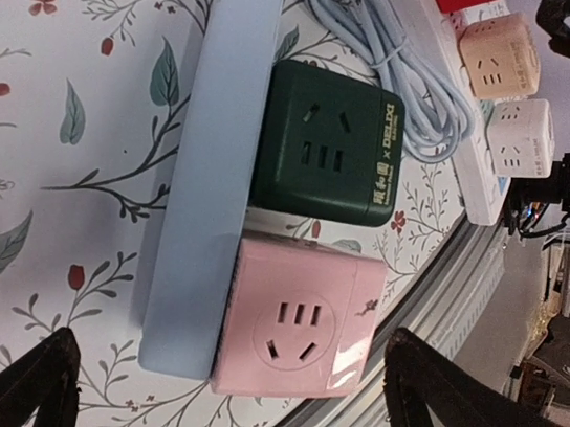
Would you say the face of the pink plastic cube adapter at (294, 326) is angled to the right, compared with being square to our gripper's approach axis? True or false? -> True.
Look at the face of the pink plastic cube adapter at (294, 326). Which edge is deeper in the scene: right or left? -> Right.
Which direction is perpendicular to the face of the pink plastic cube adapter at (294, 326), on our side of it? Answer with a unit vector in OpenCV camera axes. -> x=0.31, y=0.05, z=-0.95
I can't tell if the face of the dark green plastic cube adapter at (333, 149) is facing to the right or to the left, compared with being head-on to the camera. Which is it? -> Right.
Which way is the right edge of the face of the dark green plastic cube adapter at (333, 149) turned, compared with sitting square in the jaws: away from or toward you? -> Away.
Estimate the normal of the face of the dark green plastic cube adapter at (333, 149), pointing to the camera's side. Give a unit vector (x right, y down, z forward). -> x=0.32, y=0.02, z=-0.95
